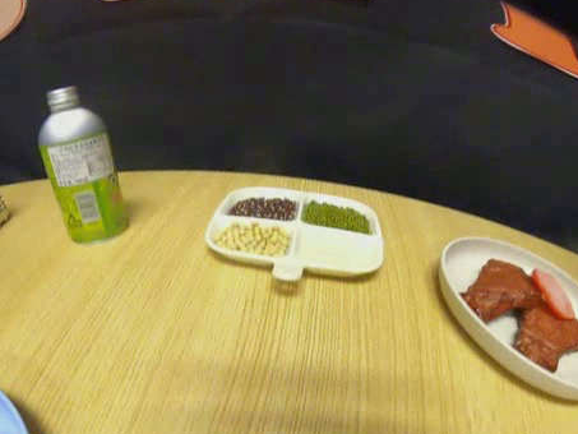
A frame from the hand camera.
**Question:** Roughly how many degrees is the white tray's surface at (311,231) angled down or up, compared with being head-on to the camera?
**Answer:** Up by 60°

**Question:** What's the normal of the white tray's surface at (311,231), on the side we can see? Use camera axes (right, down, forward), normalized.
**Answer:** (0.03, -0.89, -0.46)

